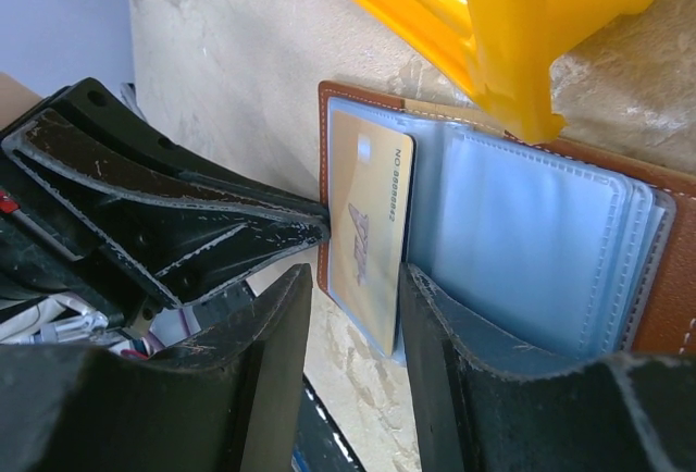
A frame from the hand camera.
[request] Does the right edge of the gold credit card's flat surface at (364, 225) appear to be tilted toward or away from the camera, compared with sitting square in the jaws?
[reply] Toward.
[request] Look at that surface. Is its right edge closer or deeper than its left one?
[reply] Closer.
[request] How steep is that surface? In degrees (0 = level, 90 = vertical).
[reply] 6°.
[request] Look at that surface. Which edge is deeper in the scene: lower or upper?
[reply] Lower.
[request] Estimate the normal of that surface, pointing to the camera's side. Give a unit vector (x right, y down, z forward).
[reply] x=-0.88, y=0.17, z=-0.44
